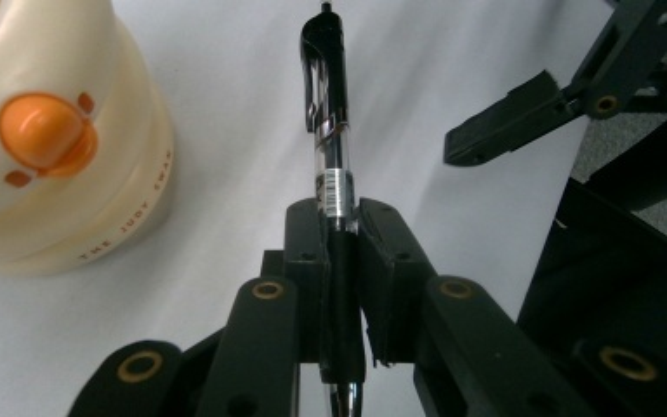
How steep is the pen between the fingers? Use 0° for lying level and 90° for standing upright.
8°

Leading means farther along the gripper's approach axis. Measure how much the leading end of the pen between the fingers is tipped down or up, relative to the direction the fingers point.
Up by 50°

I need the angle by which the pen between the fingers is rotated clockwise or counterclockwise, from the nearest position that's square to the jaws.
Counterclockwise by 2°

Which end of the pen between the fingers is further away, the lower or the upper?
Upper

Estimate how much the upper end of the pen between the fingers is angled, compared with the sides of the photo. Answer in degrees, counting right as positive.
-4

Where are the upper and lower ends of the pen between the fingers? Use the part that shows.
(321, 2) and (348, 416)

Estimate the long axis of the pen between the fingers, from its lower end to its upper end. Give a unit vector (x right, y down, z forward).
(-0.06, -0.93, 0.37)

